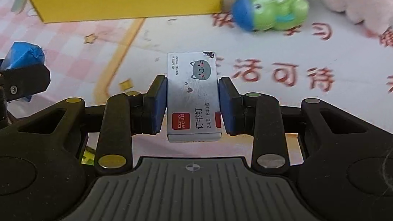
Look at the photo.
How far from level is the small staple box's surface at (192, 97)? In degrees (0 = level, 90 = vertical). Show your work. Normal (right, down, forward): [0.02, -0.40, -0.91]
Up: [-0.08, -0.45, -0.89]
Result: 6 deg
